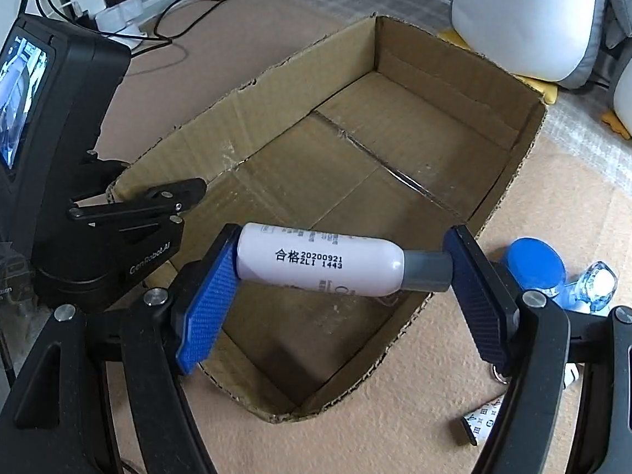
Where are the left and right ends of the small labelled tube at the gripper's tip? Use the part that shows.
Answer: (236, 250) and (452, 273)
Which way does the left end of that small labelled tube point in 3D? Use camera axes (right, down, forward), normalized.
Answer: (-0.99, -0.13, 0.00)
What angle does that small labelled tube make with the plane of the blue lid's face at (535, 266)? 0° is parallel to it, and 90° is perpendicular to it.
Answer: 0°
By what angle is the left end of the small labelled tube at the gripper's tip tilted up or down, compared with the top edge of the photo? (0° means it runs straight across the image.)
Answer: up by 6°
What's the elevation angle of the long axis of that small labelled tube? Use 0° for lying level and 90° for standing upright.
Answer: 6°
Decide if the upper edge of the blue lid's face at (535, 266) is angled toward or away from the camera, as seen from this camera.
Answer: away from the camera
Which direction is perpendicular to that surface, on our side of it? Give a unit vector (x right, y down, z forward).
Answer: (0.07, -0.54, -0.84)
